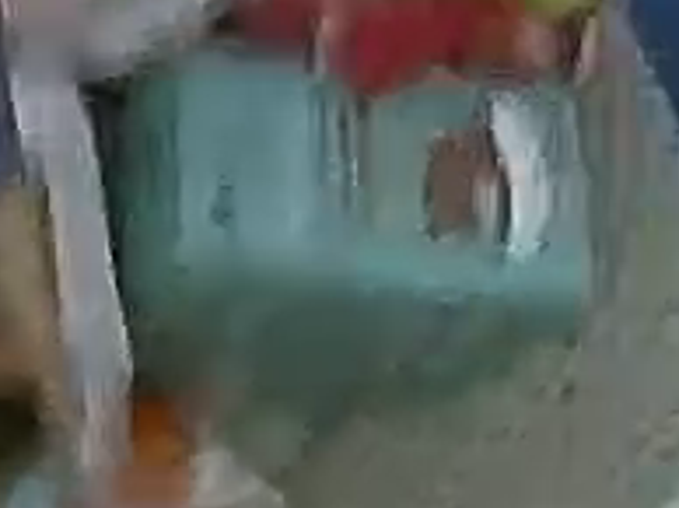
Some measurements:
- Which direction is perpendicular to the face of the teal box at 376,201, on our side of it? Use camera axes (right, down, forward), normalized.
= (0.35, -0.11, -0.93)
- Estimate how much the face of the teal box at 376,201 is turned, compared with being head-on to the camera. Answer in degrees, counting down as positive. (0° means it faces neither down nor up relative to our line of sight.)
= -8
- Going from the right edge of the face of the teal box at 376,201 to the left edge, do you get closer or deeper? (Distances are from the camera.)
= closer
